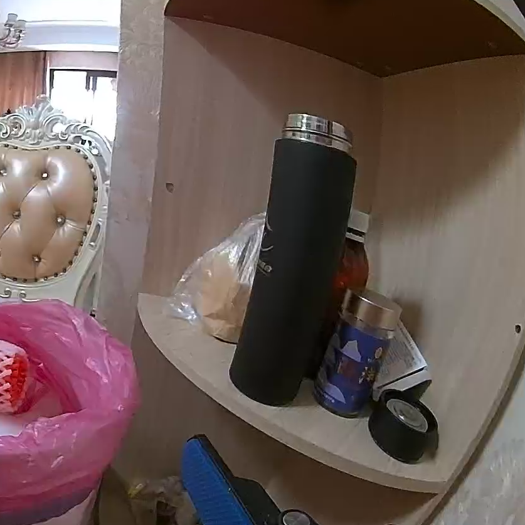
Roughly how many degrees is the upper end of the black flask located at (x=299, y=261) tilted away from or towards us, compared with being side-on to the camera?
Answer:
towards by 8°
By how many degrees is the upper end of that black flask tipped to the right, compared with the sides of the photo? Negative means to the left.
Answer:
13
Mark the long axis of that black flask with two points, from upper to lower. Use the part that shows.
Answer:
(x=320, y=118) and (x=256, y=401)
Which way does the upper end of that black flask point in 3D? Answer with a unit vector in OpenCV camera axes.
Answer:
(0.24, -0.96, -0.16)
